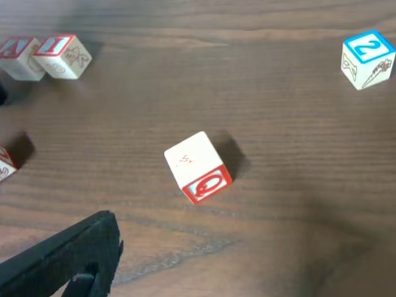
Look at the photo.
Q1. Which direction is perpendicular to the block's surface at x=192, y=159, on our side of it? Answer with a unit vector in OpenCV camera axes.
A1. (-0.28, -0.49, -0.82)

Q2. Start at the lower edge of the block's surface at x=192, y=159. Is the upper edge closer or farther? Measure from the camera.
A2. Farther

